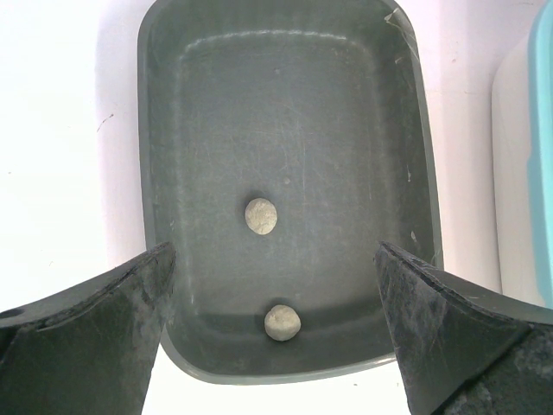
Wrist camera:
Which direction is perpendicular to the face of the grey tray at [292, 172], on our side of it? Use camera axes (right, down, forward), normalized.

x=0.11, y=-0.07, z=-0.99

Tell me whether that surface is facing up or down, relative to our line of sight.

up

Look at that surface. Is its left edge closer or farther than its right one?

closer

